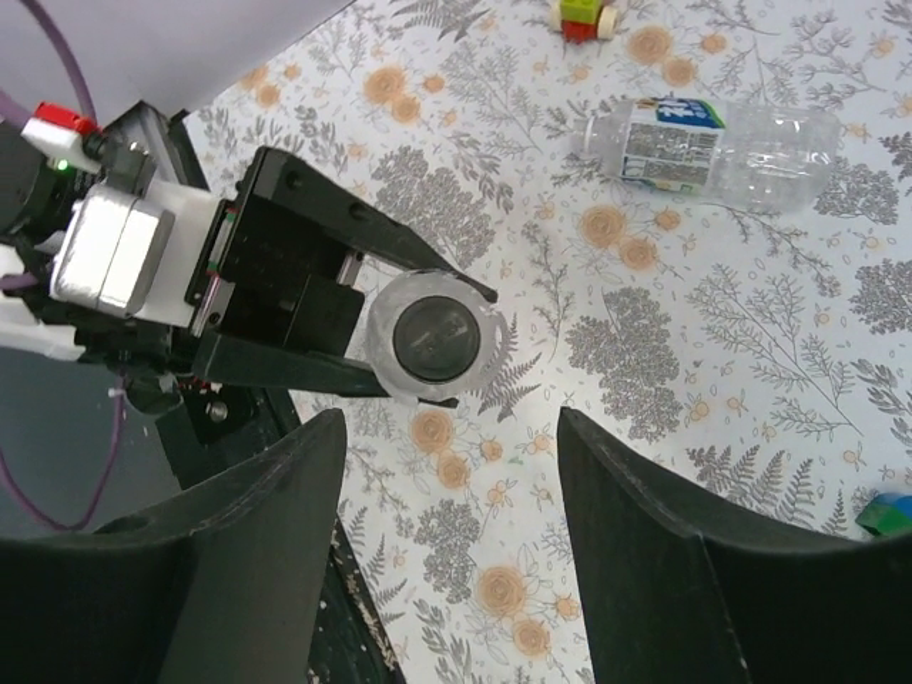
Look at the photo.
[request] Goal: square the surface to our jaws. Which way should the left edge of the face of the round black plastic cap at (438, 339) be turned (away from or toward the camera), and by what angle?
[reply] turn it away from the camera by 1°
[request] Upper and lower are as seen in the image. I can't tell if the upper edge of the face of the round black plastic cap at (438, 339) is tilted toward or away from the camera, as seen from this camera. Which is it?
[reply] away from the camera
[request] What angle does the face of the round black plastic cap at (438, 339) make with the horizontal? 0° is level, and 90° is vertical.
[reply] 16°
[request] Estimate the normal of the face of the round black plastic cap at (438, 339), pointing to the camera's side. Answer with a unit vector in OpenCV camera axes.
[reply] x=0.01, y=-0.20, z=-0.98
